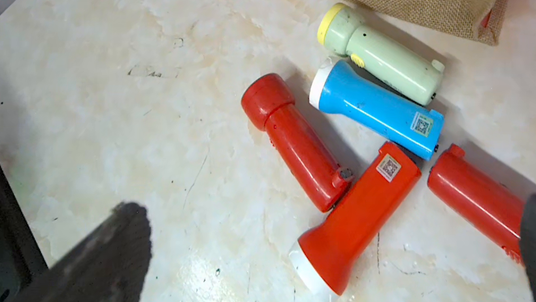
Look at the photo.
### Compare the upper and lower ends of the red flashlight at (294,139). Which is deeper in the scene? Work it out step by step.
Ends: lower (337,201); upper (254,81)
Axis, upper to lower (right, down, forward): [0.56, 0.77, -0.30]
Result: The upper end

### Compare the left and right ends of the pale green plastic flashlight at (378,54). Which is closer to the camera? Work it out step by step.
Ends: left (323,17); right (435,93)
Axis, right to left (right, down, forward): [-0.74, -0.60, 0.31]
Result: The right end

